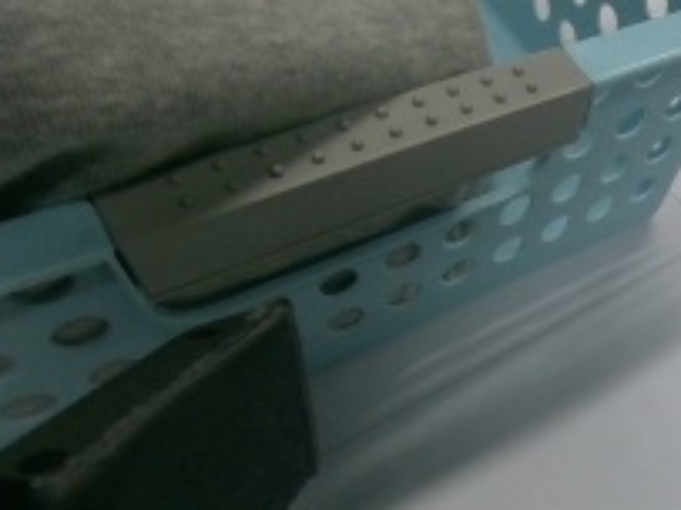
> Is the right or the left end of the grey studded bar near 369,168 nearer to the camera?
left
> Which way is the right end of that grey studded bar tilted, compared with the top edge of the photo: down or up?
up
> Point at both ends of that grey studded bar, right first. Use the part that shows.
591,80 and 126,264
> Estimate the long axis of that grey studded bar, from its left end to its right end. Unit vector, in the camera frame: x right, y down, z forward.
[0.89, -0.42, 0.16]
